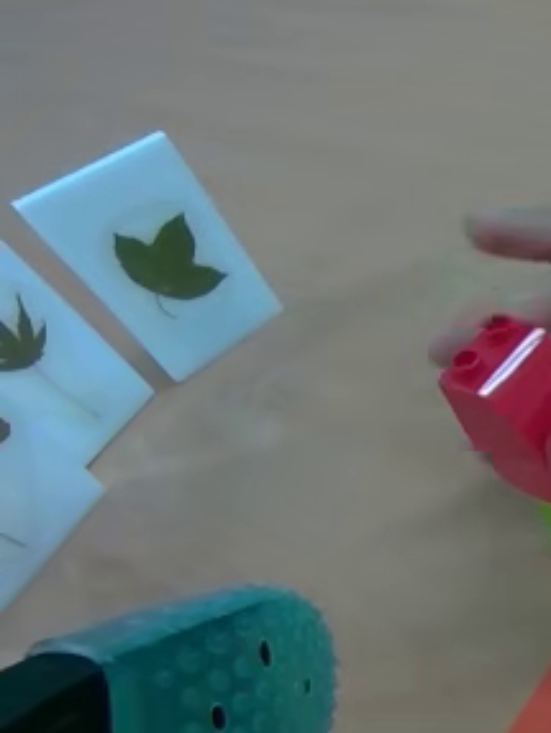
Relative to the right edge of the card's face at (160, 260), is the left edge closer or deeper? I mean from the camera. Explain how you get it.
Normal (right, down, forward): x=0.49, y=0.38, z=-0.78
Result: Closer.

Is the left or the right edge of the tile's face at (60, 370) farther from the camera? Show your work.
Normal (right, down, forward): x=0.70, y=0.17, z=-0.69
Result: Right.

